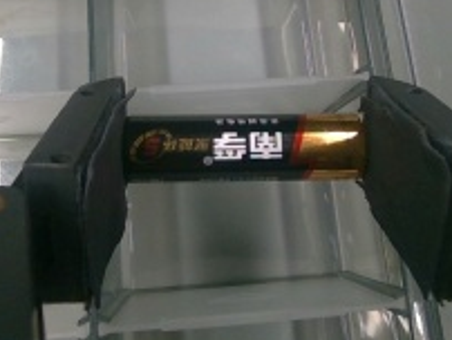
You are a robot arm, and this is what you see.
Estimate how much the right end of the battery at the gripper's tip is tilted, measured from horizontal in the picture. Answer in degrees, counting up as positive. 0
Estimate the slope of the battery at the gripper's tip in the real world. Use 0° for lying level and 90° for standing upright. 2 deg
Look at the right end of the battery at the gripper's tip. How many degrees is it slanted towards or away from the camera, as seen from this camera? 4 deg away from the camera
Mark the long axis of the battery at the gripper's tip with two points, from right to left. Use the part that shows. [362, 148] and [123, 148]
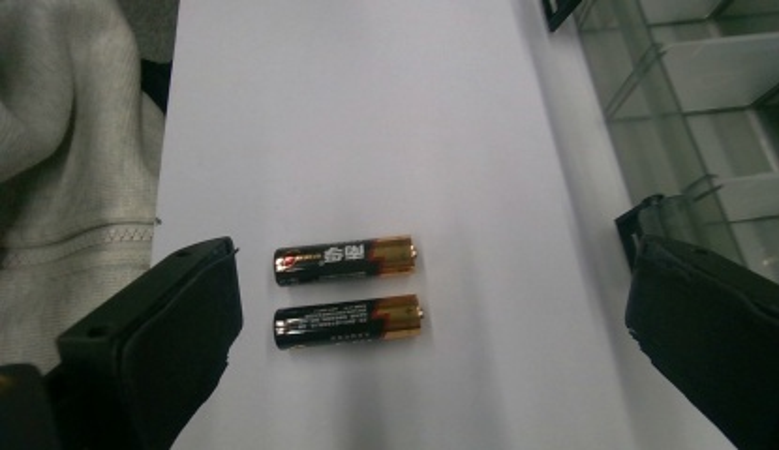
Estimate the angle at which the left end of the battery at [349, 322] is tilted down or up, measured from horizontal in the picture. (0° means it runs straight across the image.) 7 deg down
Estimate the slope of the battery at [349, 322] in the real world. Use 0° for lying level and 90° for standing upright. 3 deg
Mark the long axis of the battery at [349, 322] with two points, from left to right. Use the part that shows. [274, 331] and [421, 313]
